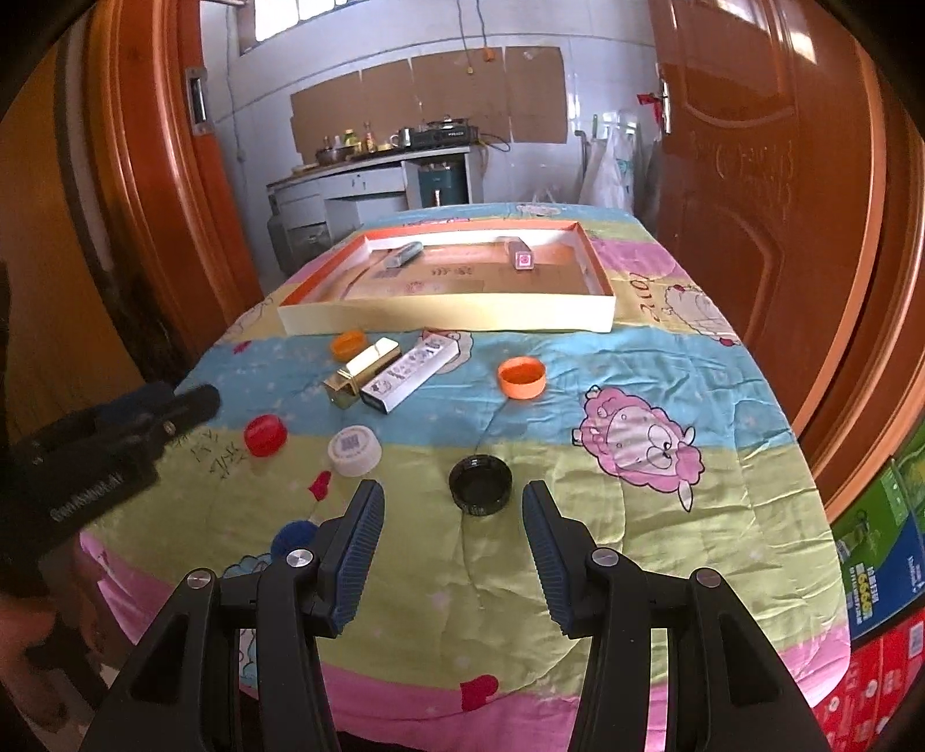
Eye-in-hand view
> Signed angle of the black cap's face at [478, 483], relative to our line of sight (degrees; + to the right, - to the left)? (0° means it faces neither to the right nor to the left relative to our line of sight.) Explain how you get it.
Normal (right, down, forward): [-0.14, -0.71, -0.69]
Result: -6
